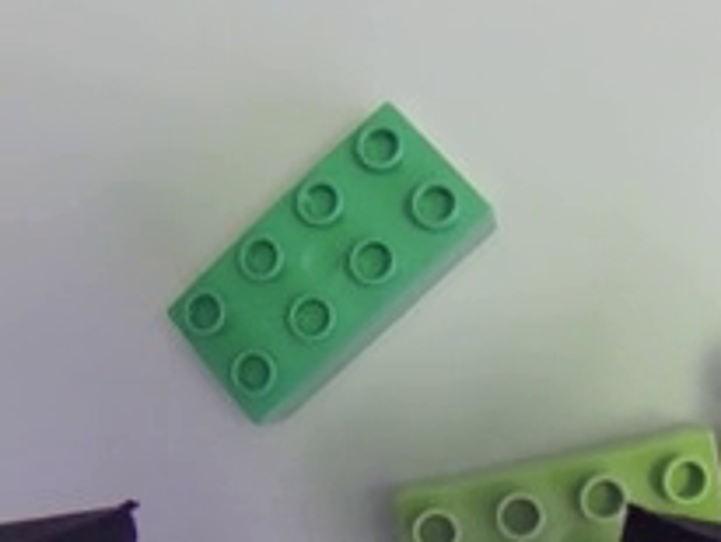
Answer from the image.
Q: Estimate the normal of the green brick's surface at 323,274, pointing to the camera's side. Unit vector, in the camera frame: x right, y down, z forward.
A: x=-0.22, y=-0.14, z=-0.96
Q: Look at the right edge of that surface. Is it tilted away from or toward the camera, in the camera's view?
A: toward
